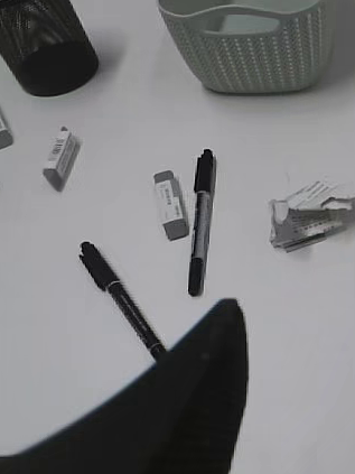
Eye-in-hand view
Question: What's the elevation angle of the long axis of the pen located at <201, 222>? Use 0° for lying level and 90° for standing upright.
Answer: 1 degree

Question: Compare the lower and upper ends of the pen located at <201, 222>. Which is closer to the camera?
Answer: the lower end

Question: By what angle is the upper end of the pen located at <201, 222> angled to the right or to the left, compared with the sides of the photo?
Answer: to the right by 5 degrees

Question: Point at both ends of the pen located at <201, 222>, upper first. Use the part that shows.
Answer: <207, 149> and <195, 295>

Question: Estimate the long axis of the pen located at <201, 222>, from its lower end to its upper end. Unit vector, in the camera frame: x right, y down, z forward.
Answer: (0.08, -0.81, 0.58)

